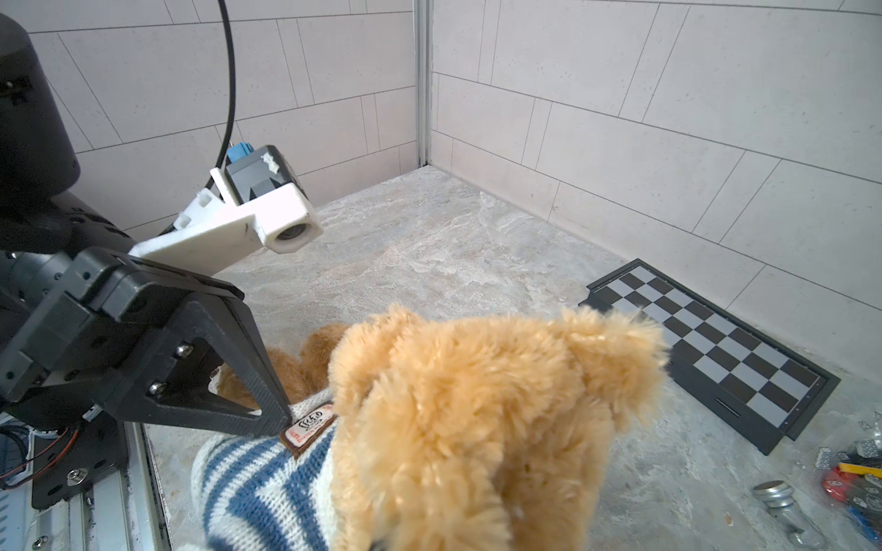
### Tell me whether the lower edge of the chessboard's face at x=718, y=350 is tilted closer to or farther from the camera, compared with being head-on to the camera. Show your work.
Normal (right, down, forward): x=0.03, y=-0.76, z=-0.65
Result: Closer to the camera.

